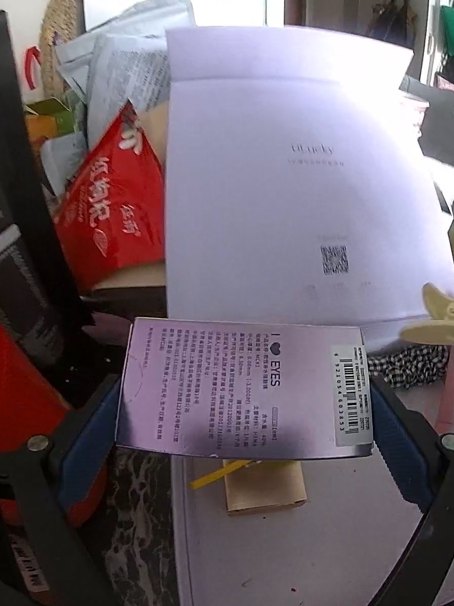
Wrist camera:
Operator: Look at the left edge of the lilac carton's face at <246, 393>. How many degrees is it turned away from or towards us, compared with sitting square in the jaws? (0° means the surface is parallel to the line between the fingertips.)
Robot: 0°
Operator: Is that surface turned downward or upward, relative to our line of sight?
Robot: Up
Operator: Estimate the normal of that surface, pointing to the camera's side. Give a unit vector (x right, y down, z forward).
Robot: (-0.03, -0.45, -0.89)
